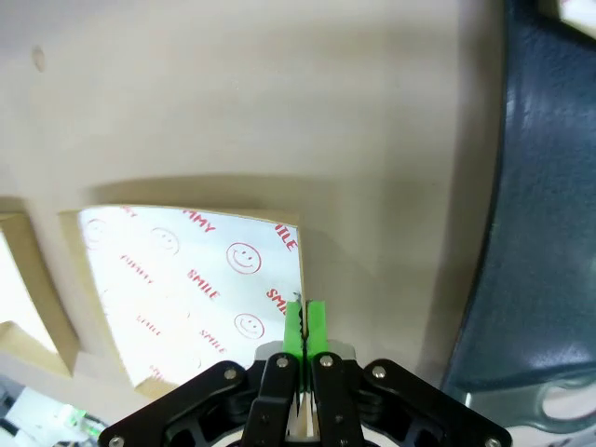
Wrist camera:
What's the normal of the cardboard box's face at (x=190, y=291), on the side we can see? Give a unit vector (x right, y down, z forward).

(-0.15, 0.42, -0.89)

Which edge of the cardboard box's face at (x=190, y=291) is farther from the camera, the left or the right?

The left edge.

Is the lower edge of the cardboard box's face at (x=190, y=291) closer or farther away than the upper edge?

Farther away.

